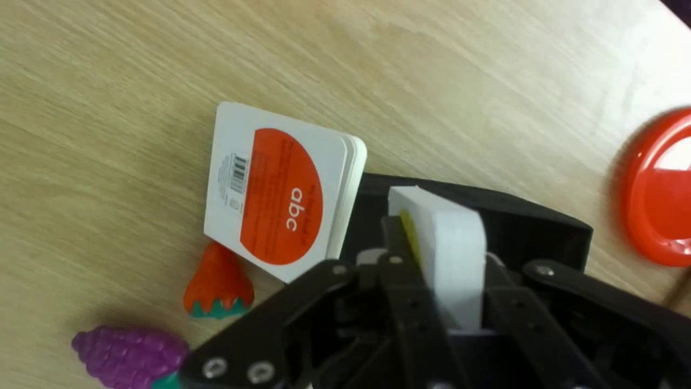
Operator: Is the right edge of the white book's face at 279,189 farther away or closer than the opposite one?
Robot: closer
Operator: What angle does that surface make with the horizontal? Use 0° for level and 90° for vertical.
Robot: 46 degrees
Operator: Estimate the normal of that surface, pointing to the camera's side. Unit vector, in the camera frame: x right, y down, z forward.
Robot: [-0.58, 0.09, -0.81]
